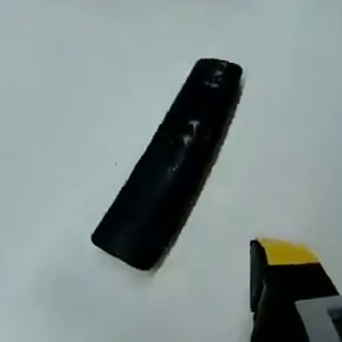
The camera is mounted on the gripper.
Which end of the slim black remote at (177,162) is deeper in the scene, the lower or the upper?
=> The upper end
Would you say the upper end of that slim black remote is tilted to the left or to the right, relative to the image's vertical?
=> To the right
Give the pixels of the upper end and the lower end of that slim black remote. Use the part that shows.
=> (224,59) and (121,260)
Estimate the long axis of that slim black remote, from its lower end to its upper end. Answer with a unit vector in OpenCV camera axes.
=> (0.44, -0.85, 0.29)
